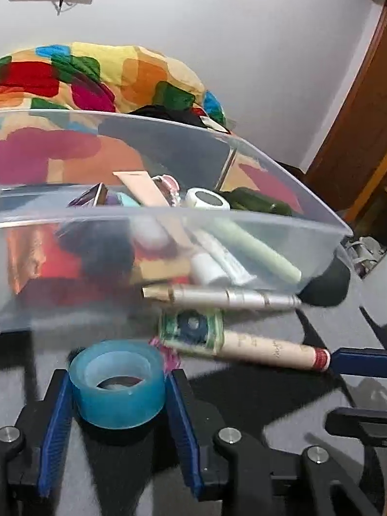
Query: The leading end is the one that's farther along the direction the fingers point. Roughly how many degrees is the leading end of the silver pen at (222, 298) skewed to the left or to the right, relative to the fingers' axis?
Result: 71 degrees right.
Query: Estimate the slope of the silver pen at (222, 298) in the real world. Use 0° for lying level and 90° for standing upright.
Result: 7 degrees.
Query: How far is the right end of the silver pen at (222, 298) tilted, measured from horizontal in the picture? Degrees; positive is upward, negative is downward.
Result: -4
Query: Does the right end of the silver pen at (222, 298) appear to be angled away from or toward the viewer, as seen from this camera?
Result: Away.
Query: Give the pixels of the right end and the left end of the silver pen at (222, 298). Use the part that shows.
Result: (301, 304) and (142, 293)
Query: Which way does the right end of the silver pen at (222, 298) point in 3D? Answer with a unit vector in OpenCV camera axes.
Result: [0.82, 0.12, 0.57]
